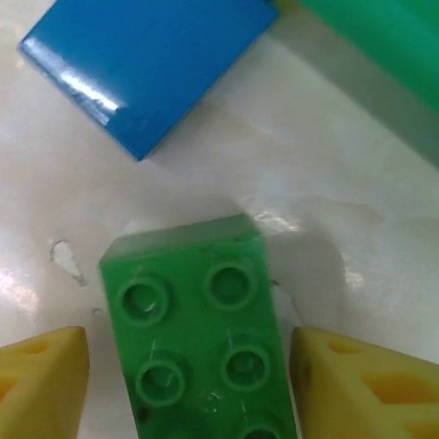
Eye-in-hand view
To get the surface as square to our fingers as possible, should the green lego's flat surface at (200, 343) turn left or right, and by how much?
0 degrees
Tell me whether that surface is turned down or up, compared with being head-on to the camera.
down
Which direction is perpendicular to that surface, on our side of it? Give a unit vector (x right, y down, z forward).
[0.08, 0.17, -0.98]
